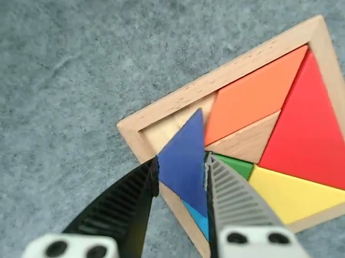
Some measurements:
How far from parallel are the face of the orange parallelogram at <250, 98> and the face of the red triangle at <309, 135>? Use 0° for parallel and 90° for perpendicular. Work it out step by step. Normal (right, down, forward): x=-0.06, y=0.31, z=-0.95
Other normal: x=-0.03, y=0.32, z=-0.95
Result: 2°.
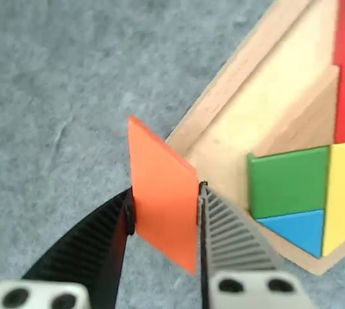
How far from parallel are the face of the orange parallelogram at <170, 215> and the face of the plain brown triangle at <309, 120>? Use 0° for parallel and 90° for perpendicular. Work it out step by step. Normal (right, down, forward): x=-0.26, y=0.47, z=-0.85
Other normal: x=0.03, y=0.41, z=-0.91
Result: 17°.
